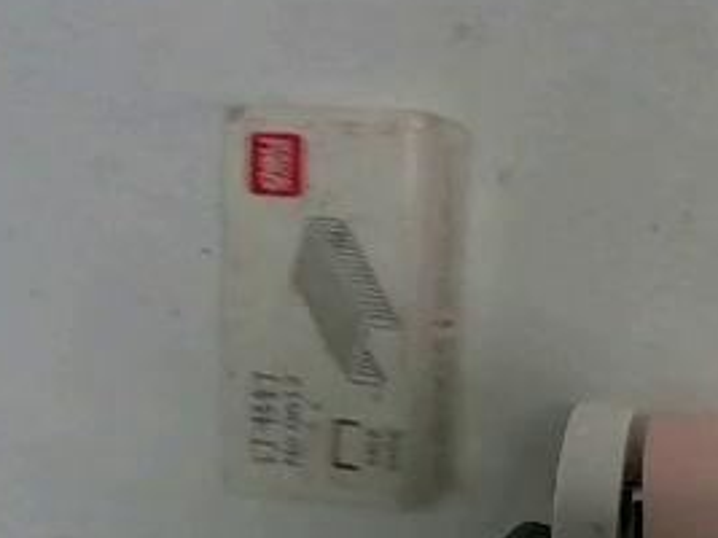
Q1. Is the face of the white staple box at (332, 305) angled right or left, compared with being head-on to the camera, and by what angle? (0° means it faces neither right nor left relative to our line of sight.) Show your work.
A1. Normal (right, down, forward): (-0.42, -0.04, -0.91)
Result: left by 26°

